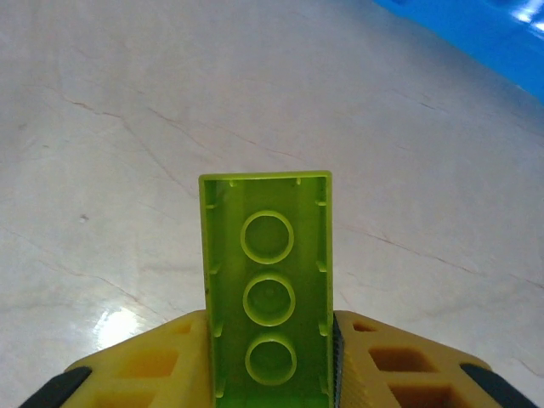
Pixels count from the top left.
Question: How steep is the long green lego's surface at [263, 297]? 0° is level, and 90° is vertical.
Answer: 1°

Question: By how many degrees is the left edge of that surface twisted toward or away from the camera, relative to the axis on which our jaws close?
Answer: 1° toward

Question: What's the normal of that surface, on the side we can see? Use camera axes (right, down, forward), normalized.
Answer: x=0.01, y=0.04, z=-1.00

